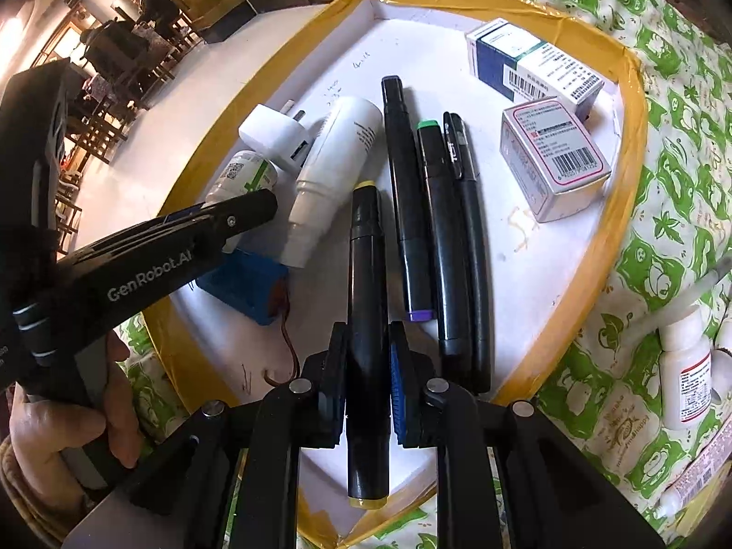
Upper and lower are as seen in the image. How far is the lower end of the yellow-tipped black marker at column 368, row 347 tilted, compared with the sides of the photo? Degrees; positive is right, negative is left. 0
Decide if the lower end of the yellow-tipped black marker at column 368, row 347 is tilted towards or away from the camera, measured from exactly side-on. towards
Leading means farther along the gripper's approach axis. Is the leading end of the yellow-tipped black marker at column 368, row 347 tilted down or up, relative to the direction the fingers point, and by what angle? 44 deg up
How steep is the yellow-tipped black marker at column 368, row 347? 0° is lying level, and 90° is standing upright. 17 deg
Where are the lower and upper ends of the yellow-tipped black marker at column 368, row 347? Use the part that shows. column 368, row 508 and column 367, row 183
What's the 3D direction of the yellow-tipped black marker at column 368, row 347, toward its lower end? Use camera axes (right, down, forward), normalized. [0.00, 0.88, -0.47]
